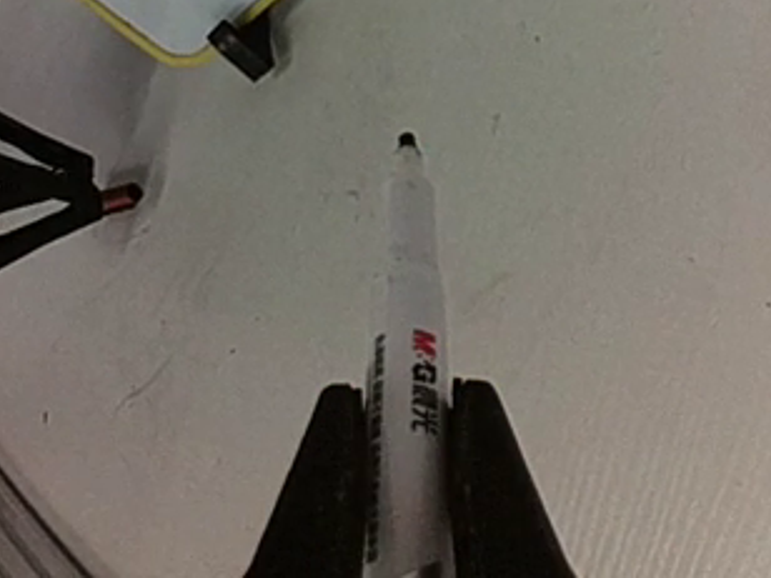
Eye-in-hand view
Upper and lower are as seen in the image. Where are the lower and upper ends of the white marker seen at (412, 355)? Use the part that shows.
(407, 577) and (416, 134)

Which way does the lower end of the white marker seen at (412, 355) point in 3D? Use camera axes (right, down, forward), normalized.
(-0.04, 0.69, -0.72)

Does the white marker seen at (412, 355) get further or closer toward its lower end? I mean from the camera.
closer

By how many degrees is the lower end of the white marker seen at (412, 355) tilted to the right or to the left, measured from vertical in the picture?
to the left by 1°

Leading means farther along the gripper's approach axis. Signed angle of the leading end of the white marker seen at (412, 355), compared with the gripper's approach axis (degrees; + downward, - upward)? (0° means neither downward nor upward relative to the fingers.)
3

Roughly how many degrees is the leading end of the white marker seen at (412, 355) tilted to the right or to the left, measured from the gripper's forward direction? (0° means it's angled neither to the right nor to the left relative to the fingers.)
to the right by 1°

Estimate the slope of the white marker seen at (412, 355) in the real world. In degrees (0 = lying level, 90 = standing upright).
30°

